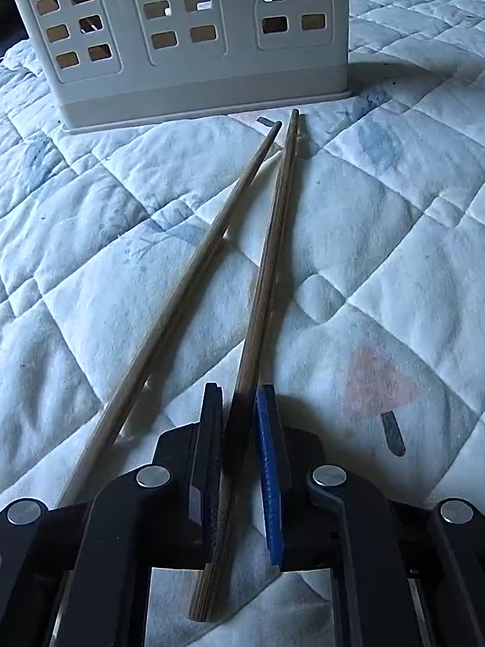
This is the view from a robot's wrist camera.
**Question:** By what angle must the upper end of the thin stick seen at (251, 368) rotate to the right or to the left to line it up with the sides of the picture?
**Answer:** Turn it to the left by 10 degrees

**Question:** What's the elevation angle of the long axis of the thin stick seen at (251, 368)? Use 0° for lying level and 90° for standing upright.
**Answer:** 0 degrees

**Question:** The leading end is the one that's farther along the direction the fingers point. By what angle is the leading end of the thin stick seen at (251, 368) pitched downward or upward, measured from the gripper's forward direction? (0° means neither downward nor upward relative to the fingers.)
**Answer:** Upward by 41 degrees

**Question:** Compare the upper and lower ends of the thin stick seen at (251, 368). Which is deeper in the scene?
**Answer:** The upper end

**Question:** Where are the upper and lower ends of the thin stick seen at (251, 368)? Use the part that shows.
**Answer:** (294, 109) and (200, 621)

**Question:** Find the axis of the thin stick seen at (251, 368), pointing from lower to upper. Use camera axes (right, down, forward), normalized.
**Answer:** (0.17, -0.85, 0.50)

